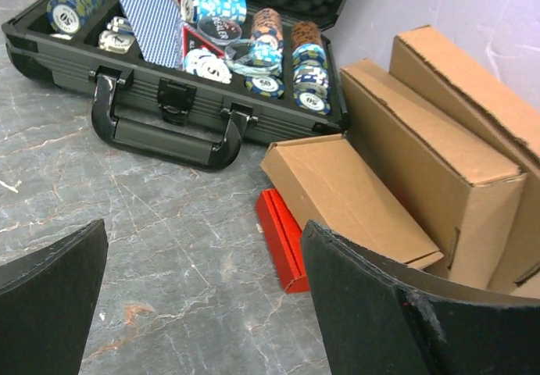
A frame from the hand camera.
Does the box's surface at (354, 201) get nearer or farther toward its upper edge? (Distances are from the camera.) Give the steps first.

Normal (right, down, forward): (0.36, -0.62, -0.70)
Result: Farther

